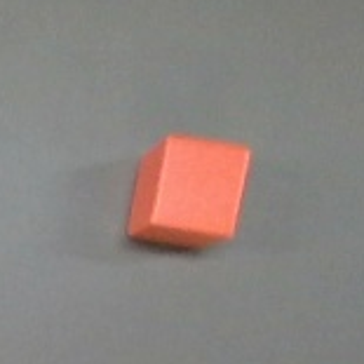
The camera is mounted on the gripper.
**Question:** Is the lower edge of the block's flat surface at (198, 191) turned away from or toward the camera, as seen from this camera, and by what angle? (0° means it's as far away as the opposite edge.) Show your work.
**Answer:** Normal (right, down, forward): (0.39, -0.11, -0.91)
Result: toward by 6°

